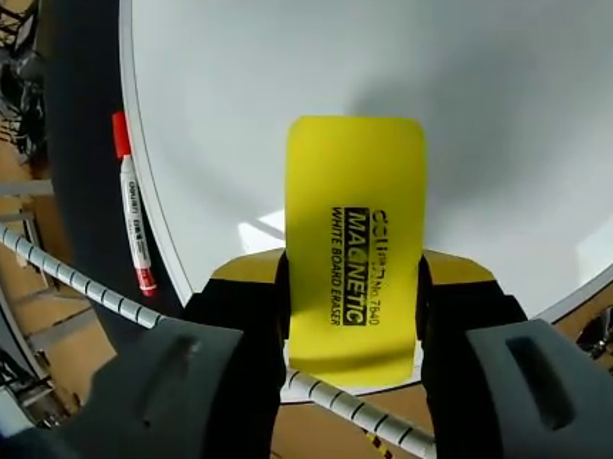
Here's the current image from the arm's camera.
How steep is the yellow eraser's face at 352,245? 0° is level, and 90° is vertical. 7°
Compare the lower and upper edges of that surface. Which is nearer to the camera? upper
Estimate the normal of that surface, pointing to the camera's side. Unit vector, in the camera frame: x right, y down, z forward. [-0.15, 0.15, -0.98]
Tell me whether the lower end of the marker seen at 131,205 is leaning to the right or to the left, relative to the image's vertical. right
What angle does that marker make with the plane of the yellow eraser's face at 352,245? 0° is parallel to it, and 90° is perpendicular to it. 5°
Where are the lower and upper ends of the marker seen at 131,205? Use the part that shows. 152,296 and 123,112
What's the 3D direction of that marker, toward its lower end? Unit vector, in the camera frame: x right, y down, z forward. [0.15, 0.97, 0.21]
